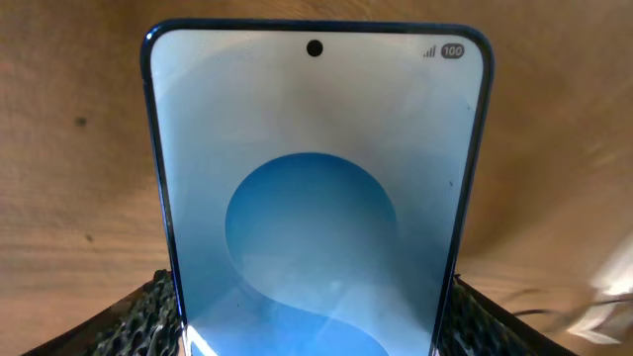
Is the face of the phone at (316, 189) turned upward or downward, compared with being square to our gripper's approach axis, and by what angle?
6° upward
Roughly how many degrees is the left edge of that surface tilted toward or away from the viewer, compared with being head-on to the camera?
0°
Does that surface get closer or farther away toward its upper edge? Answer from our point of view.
closer
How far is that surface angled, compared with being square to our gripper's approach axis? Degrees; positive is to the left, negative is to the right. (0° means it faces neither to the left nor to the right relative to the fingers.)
0
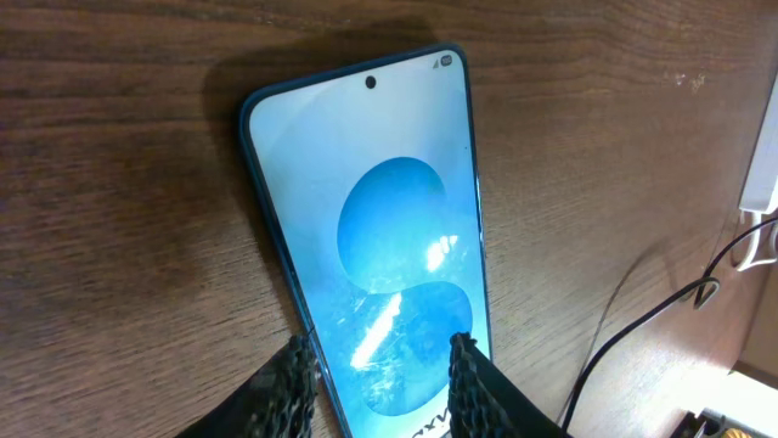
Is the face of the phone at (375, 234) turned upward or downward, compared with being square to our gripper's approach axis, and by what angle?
8° upward
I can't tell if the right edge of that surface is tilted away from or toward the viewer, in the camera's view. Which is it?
away from the viewer
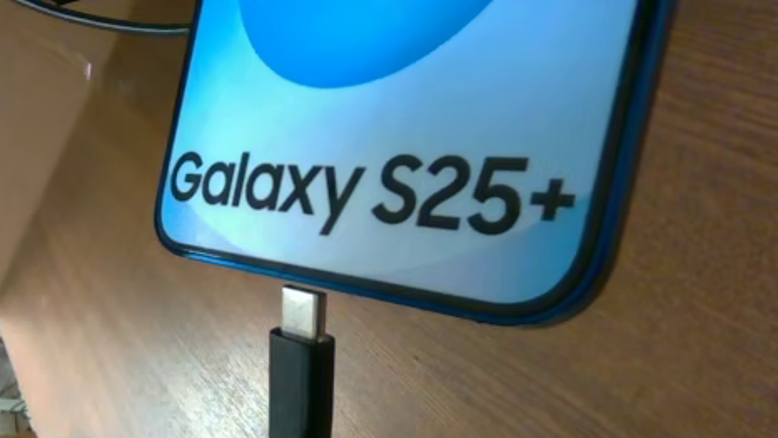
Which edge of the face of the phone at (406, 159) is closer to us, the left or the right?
the right edge
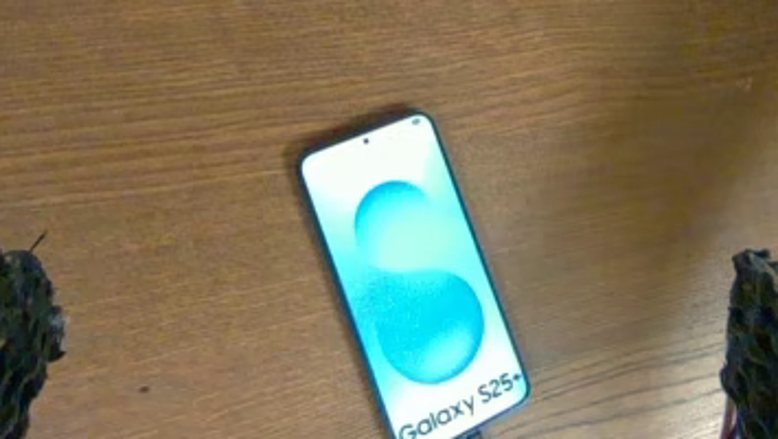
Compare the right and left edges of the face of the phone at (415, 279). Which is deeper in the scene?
the right edge
